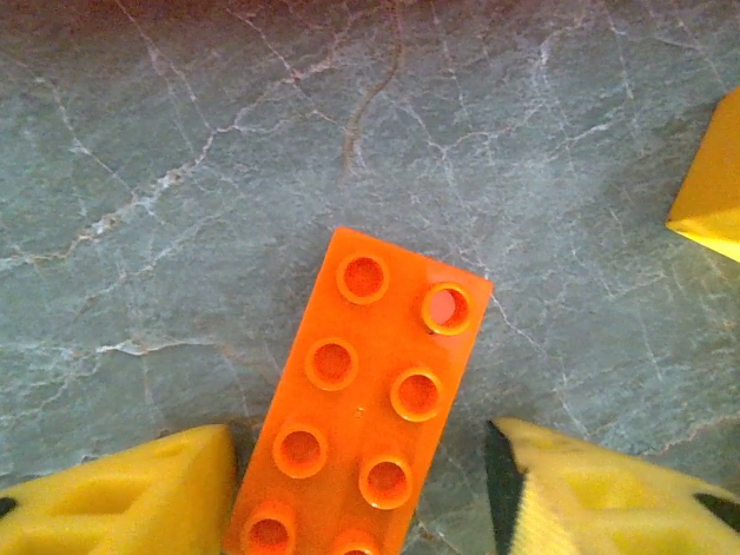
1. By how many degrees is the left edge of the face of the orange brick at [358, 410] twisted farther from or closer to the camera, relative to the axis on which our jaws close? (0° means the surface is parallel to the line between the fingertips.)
Closer by 4 degrees.
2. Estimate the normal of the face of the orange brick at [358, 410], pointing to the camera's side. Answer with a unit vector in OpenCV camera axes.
x=0.07, y=0.03, z=-1.00
